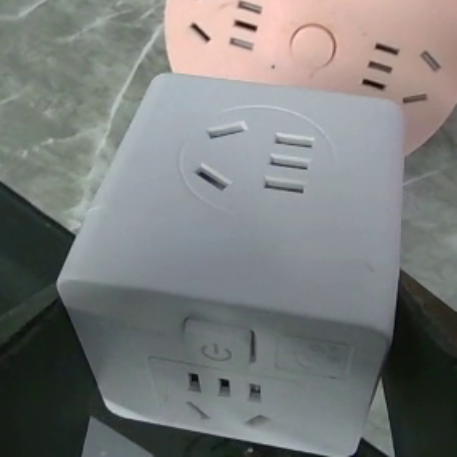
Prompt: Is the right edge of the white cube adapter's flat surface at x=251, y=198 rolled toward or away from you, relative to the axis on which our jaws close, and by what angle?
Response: away from me by 1°

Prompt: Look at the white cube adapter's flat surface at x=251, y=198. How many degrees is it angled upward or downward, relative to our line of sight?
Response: upward by 39°

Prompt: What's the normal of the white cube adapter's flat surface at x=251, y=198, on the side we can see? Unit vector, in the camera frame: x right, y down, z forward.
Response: x=-0.04, y=-0.59, z=-0.81

